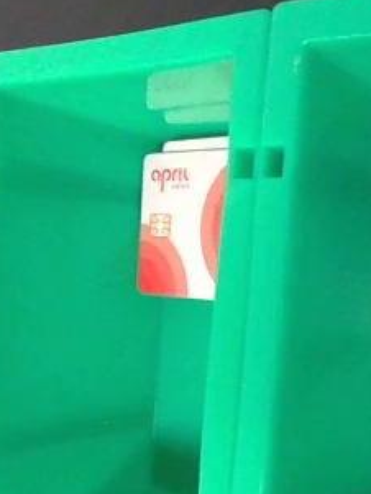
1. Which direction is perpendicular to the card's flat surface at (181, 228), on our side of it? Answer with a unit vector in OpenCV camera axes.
x=-0.69, y=-0.05, z=-0.72
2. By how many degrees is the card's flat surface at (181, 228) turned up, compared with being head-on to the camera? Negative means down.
6
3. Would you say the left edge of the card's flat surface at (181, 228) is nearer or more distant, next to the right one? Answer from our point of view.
More distant
